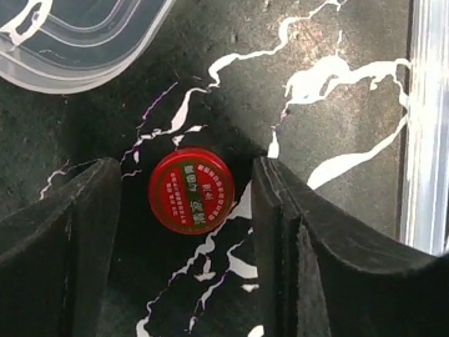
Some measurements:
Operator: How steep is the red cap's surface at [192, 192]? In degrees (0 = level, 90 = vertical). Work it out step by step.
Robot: Normal (right, down, forward): [0.04, 0.29, -0.96]
Up: [0.04, 0.27, -0.96]
Result: 1°.
